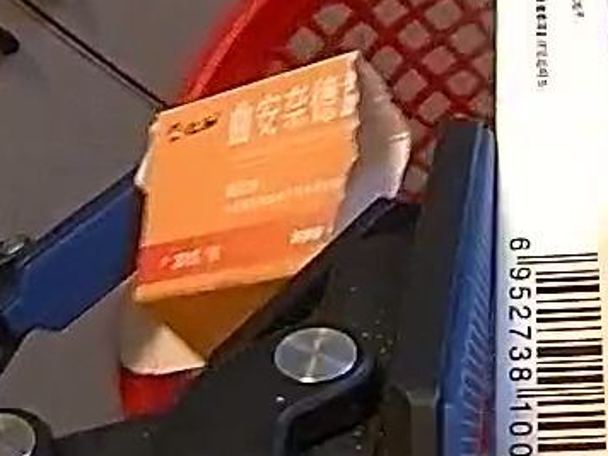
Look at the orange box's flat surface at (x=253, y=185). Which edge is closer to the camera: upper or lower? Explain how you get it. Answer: Normal (right, down, forward): x=-0.65, y=-0.30, z=-0.70
Result: Lower.
